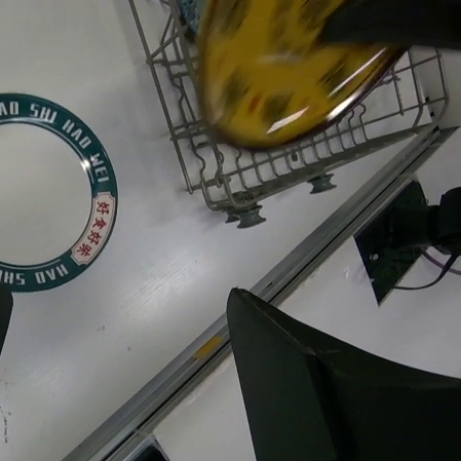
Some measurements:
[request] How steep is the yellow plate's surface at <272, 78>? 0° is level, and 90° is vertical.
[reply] 31°
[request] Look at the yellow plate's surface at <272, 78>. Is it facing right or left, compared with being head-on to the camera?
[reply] right
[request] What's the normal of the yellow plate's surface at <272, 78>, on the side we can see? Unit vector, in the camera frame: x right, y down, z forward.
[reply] x=0.31, y=0.34, z=-0.89
